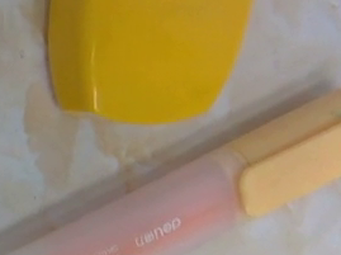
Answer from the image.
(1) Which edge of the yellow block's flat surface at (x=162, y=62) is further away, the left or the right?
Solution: Right
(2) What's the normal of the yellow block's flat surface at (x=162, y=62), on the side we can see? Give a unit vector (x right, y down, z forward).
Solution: (0.58, 0.16, -0.80)
